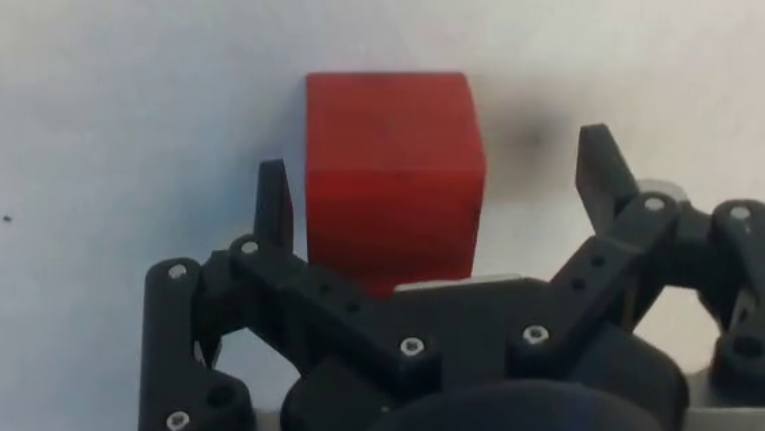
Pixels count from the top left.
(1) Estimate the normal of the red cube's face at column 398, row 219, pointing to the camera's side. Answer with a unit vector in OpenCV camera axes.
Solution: x=0.08, y=0.63, z=-0.78
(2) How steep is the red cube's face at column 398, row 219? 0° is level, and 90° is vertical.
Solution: 1 degree
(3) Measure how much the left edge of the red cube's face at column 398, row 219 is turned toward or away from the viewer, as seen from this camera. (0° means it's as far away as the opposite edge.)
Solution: toward the viewer by 7 degrees
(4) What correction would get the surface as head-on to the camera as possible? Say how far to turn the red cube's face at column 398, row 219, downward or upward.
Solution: turn it upward by 39 degrees
